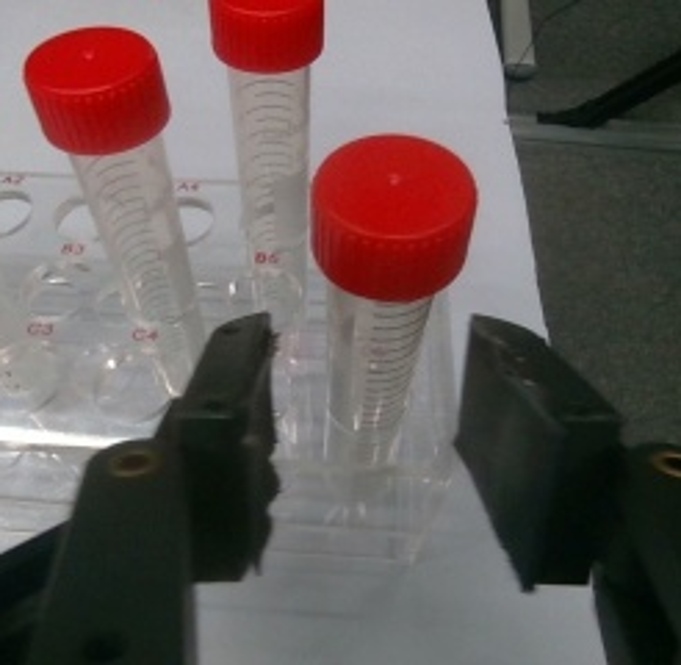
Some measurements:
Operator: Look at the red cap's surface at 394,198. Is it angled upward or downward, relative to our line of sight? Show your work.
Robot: Normal (right, down, forward): (0.02, -0.48, -0.88)
Result: up
